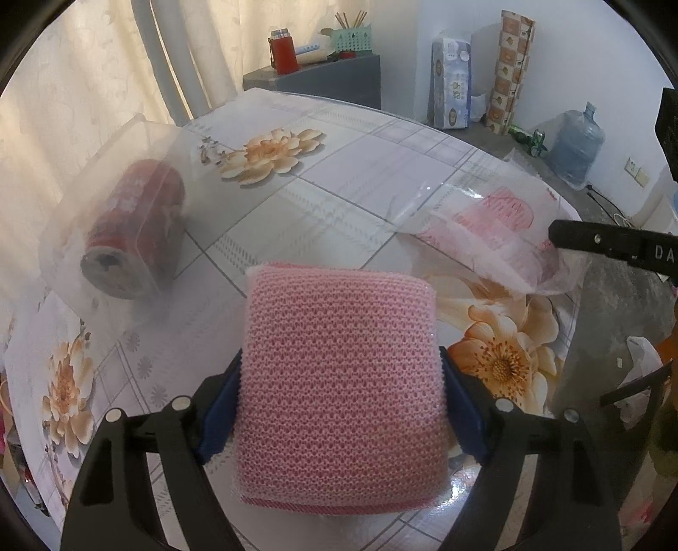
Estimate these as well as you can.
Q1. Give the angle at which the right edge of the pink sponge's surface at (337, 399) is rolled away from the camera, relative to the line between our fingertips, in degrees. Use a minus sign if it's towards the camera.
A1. -1

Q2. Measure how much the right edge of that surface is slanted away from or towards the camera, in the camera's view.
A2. 0°.

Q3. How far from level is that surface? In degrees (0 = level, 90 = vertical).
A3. 9°.

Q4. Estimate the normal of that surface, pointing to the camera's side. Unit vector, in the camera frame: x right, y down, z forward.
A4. x=0.00, y=-0.43, z=-0.90

